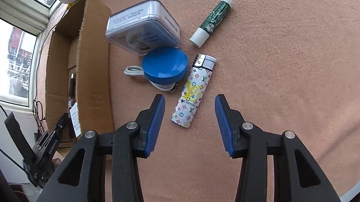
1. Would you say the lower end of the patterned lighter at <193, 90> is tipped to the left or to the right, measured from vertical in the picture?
to the left
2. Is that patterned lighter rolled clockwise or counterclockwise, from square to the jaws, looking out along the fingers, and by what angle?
clockwise by 24 deg
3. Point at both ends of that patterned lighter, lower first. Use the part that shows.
<178, 125> and <207, 55>
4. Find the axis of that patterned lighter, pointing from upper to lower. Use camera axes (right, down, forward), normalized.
[-0.38, 0.91, 0.16]
